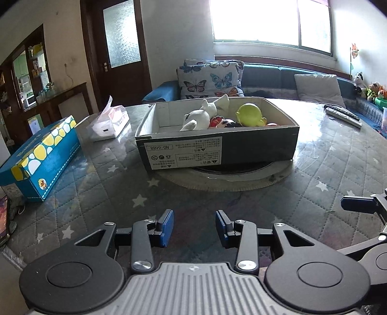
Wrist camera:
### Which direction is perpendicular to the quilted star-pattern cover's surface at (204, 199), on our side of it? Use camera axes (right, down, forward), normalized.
[-0.09, -0.83, -0.55]

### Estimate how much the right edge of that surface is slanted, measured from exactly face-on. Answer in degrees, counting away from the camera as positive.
-4

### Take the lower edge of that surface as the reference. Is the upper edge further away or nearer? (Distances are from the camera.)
further away

